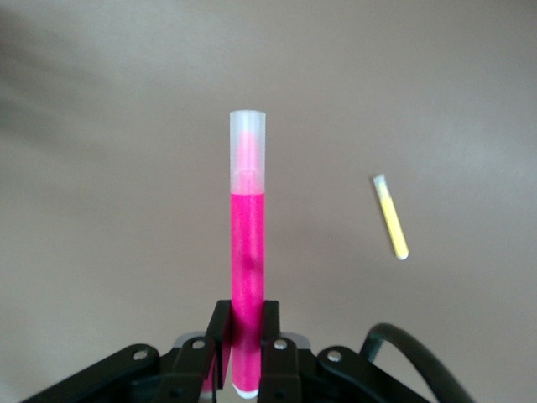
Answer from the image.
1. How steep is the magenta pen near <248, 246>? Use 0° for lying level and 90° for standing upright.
11 degrees.
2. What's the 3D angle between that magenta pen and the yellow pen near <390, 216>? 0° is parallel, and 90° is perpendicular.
26 degrees.
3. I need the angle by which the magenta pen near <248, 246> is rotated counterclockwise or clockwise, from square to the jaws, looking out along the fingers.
Clockwise by 1 degree.
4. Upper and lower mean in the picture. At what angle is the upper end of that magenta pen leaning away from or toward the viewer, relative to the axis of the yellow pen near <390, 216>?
Away from the viewer by 10 degrees.
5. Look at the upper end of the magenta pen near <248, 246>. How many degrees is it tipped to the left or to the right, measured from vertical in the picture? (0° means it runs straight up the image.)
0 degrees.
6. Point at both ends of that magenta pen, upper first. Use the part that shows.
<248, 110> and <247, 398>
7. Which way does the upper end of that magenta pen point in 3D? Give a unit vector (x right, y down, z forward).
x=0.00, y=-1.00, z=-0.03
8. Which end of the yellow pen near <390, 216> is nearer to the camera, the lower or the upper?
The upper end.
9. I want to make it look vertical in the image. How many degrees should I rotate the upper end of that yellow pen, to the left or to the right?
Turn it to the right by 18 degrees.
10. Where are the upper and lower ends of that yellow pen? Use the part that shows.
<377, 175> and <404, 259>
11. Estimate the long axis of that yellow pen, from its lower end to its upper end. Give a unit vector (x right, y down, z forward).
x=-0.37, y=-0.90, z=-0.24
